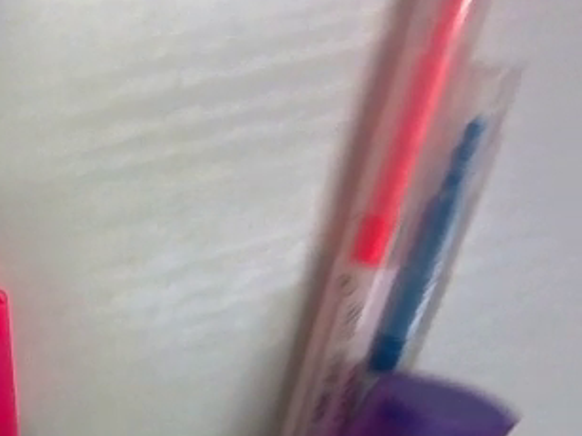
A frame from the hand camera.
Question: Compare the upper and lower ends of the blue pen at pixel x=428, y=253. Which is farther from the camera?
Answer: the lower end

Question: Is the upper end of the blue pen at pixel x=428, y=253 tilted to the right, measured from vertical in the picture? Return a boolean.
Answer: true

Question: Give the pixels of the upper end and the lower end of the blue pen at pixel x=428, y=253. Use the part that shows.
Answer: x=479, y=118 and x=383, y=375

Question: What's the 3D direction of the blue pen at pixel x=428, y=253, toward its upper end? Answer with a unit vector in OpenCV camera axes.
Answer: x=0.22, y=-0.96, z=-0.16

